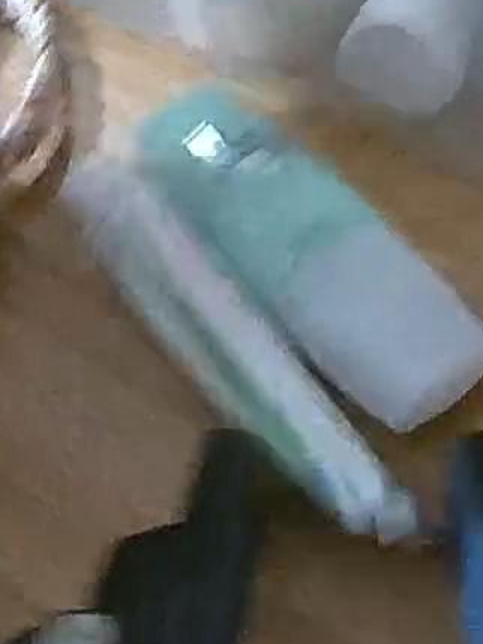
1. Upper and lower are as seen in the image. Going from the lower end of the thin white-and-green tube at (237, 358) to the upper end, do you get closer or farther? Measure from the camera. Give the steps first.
Ends: upper (72, 168); lower (409, 542)
Axis, lower to upper (right, down, forward): (-0.59, -0.64, 0.49)
Result: farther
